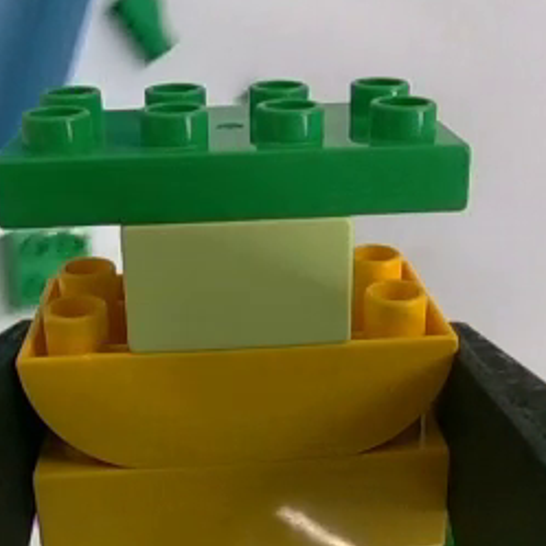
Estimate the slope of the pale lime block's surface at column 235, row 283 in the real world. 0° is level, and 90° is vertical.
40 degrees.

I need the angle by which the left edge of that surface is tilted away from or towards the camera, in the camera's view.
Towards the camera by 3 degrees.

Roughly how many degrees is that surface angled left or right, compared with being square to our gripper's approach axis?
Right by 6 degrees.

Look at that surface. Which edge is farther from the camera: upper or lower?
The lower edge.

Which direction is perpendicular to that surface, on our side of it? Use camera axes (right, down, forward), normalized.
(0.08, 0.37, -0.93)

